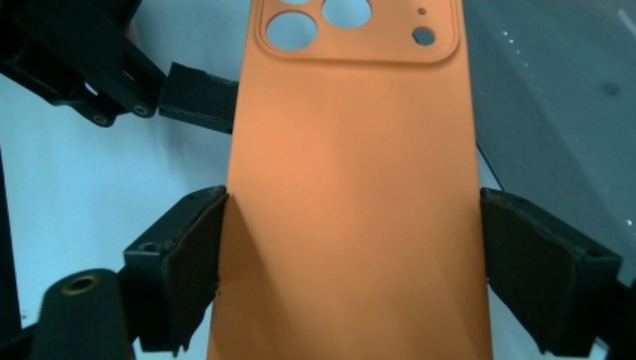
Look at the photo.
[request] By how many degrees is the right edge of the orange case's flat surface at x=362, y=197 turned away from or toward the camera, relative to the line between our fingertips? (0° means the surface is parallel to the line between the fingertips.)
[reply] 3° toward the camera
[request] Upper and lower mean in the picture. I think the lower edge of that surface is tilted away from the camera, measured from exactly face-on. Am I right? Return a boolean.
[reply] false
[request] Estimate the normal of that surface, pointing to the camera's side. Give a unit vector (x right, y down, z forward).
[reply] [-0.04, -0.23, -0.97]
